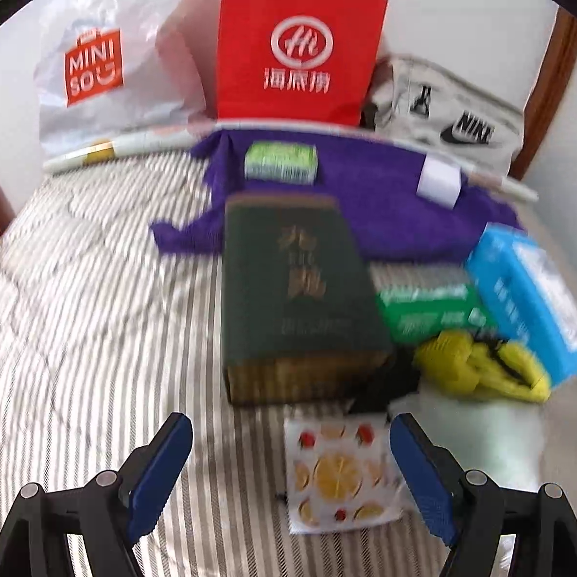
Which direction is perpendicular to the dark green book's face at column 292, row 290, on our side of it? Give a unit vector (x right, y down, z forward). [0.11, -0.64, -0.76]
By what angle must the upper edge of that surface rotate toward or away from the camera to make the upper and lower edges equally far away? turn it toward the camera by 40°
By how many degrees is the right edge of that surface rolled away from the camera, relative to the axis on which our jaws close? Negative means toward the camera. 6
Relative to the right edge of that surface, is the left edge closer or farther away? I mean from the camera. closer
